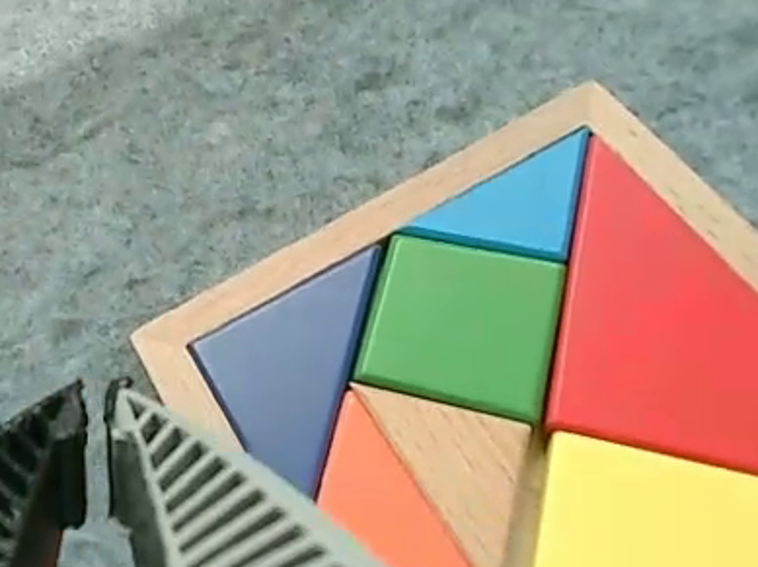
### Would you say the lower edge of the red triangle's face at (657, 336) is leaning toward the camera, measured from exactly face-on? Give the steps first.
Normal (right, down, forward): x=0.01, y=-0.45, z=-0.89
Result: Yes

